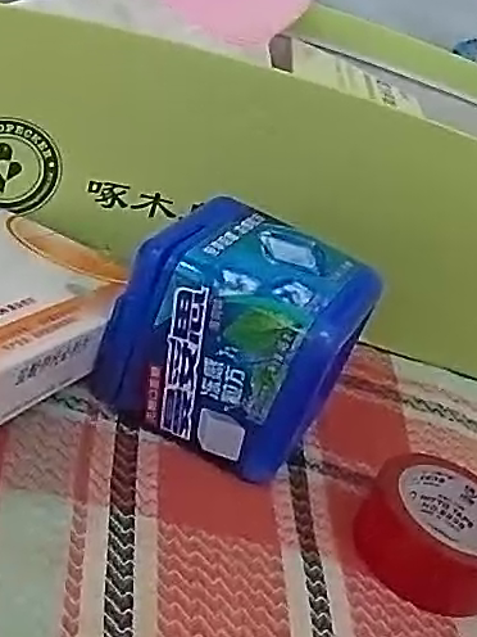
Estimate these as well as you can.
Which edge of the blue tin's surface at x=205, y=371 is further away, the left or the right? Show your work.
Normal (right, down, forward): (-0.36, 0.36, -0.86)
Result: Left.

